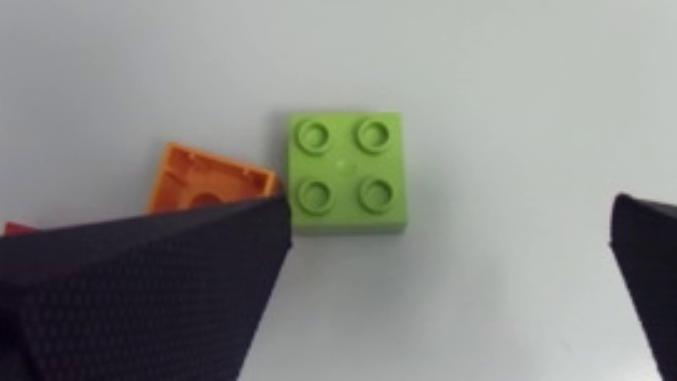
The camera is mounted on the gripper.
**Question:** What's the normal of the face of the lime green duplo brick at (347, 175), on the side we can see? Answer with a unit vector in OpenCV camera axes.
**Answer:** [-0.03, -0.19, -0.98]

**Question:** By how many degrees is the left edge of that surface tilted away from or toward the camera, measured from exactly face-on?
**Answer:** 1 degree away from the camera

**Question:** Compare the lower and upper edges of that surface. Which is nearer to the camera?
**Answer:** The lower edge

